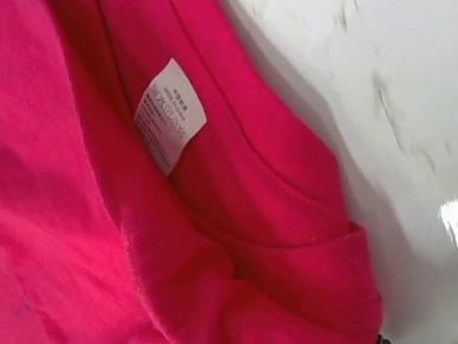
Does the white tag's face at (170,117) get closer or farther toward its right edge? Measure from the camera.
Closer.
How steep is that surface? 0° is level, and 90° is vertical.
10°.
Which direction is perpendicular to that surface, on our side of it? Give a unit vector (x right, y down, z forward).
(-0.59, 0.12, -0.79)
